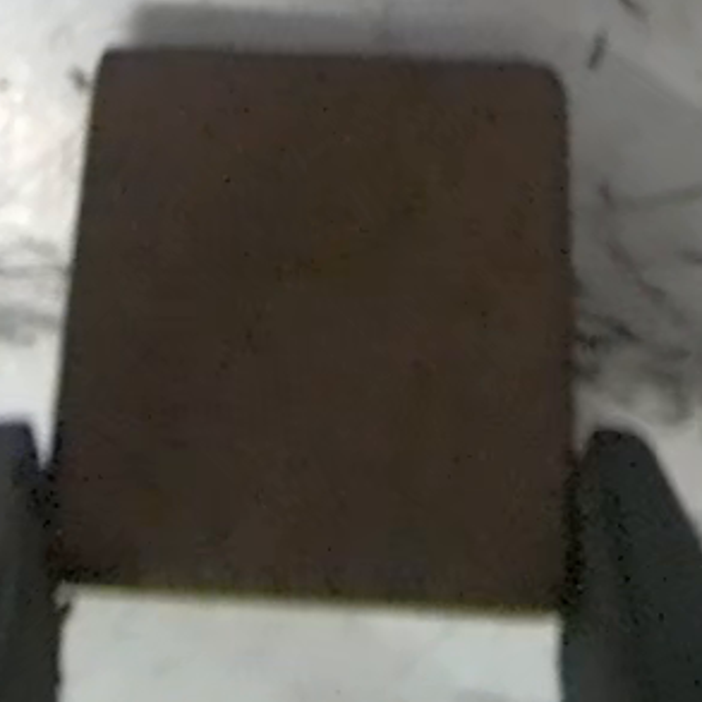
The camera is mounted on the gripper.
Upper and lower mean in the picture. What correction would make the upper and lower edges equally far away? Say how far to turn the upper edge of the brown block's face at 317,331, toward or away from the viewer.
turn it 5 degrees toward the viewer
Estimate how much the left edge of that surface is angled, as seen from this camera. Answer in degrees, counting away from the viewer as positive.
3
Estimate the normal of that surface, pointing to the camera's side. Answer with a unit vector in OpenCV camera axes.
x=-0.03, y=-0.07, z=-1.00
